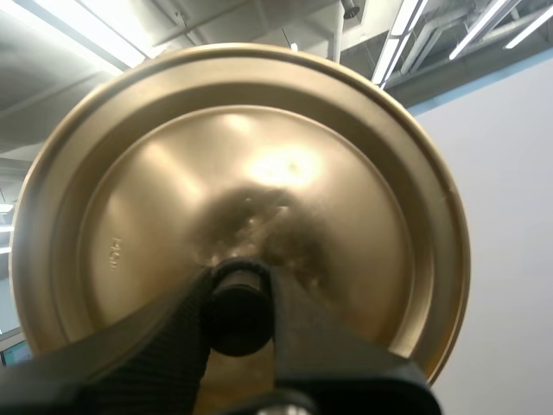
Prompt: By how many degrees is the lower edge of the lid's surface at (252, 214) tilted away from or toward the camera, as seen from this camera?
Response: Away by 6°.

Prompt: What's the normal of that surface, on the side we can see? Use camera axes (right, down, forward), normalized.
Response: [0.00, 0.08, -1.00]

